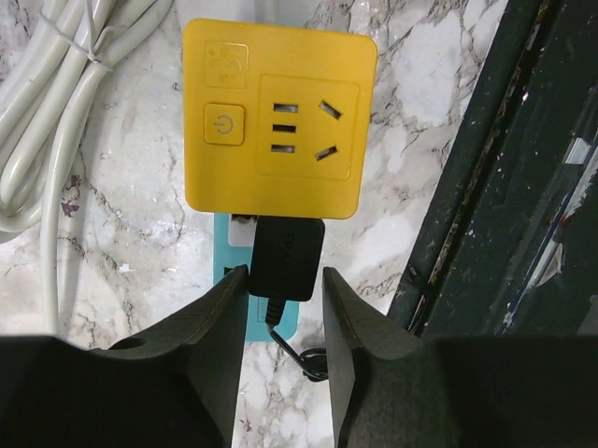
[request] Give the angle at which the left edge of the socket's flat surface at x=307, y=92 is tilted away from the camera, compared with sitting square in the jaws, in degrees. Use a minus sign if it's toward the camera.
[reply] -5
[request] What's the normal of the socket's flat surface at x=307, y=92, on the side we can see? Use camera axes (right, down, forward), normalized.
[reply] x=0.08, y=0.33, z=-0.94
